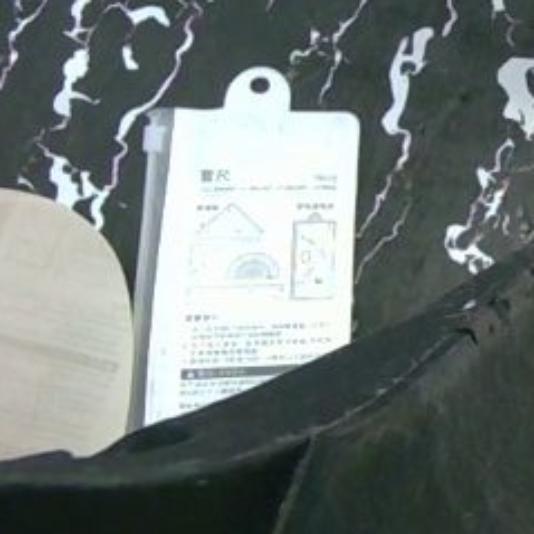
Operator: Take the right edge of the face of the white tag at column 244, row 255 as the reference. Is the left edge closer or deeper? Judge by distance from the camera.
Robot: Deeper.
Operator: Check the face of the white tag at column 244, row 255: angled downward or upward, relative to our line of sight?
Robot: Upward.
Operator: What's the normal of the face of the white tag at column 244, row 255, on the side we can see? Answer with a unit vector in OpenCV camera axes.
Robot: (-0.23, -0.14, -0.96)
